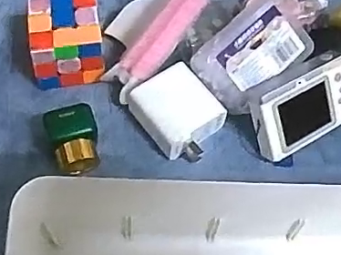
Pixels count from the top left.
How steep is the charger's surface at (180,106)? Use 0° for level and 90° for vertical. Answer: 2°
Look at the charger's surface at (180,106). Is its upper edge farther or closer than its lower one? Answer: farther
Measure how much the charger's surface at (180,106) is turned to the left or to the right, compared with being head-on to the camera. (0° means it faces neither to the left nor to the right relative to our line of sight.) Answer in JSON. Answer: {"direction": "right", "degrees": 8}
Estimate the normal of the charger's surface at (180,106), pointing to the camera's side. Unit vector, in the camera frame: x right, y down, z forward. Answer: (0.10, -0.47, -0.88)
